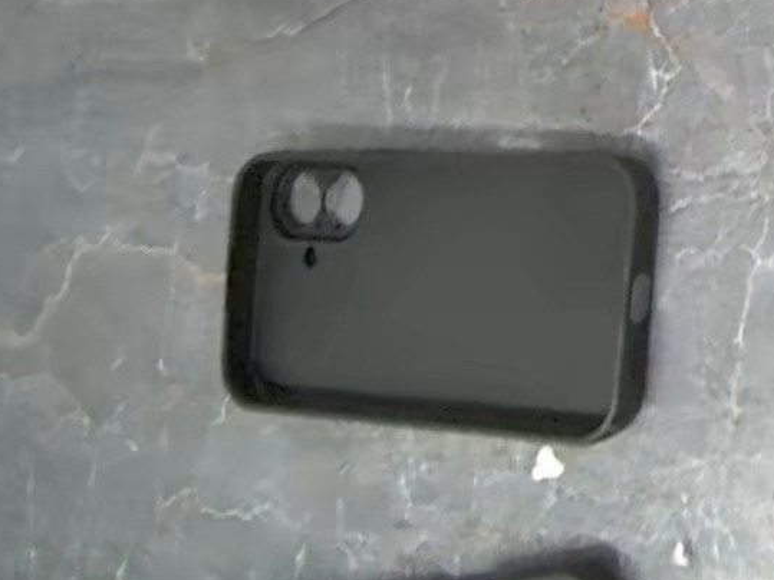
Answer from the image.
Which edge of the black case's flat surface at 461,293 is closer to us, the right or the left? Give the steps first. Normal (right, down, forward): (-0.78, 0.05, -0.62)
Result: right
